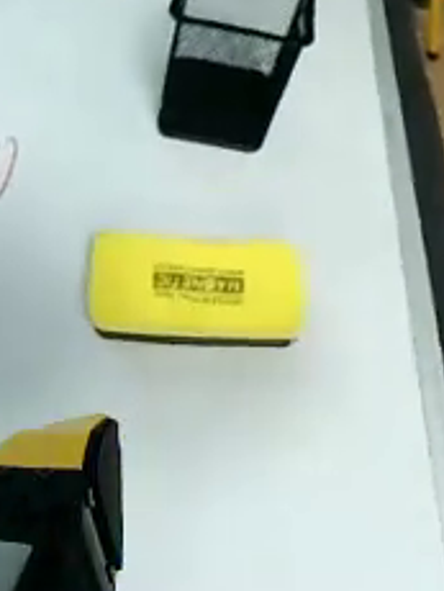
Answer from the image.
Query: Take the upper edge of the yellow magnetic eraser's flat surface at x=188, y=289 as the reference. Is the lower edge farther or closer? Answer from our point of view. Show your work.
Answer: Normal (right, down, forward): x=0.17, y=-0.36, z=-0.92
Result: closer
